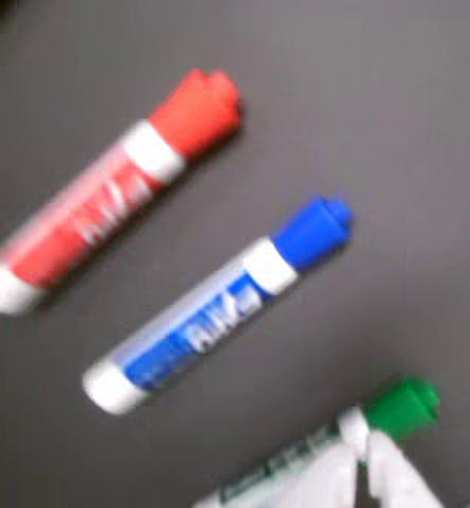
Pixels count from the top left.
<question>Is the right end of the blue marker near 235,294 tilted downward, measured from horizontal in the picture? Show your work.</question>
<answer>Ends: right 348,207; left 93,403
Result: no</answer>
